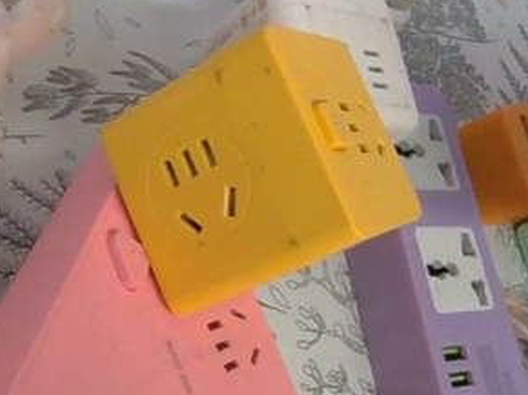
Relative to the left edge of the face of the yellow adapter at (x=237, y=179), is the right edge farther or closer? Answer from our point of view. Closer
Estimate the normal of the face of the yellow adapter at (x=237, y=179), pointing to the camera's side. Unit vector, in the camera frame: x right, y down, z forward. [-0.44, 0.08, -0.89]
